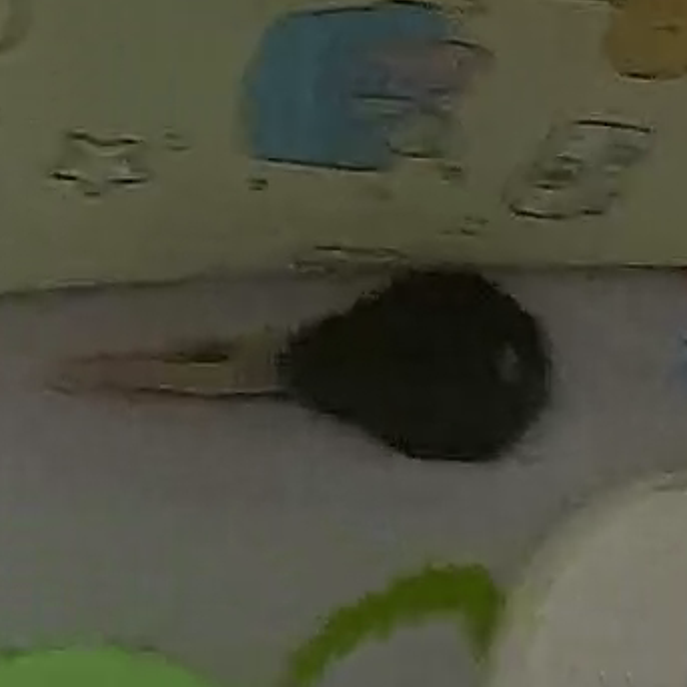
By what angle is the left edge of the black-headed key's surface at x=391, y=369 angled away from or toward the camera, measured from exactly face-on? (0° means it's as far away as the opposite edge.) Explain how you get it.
Normal (right, down, forward): [0.08, -0.44, -0.90]
Result: 7° toward
